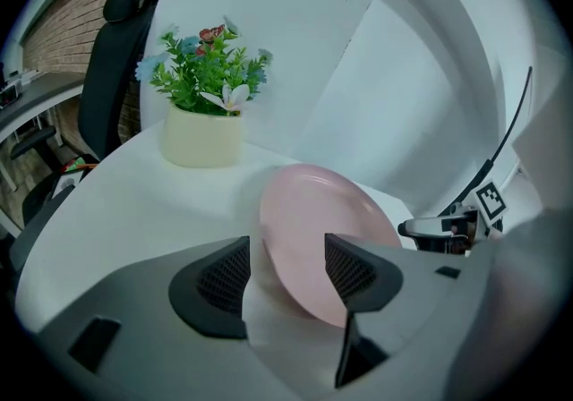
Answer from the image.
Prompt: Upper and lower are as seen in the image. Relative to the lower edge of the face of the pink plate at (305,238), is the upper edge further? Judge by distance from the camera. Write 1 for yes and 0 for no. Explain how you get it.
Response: Normal (right, down, forward): [0.39, -0.59, -0.71]
Result: 1

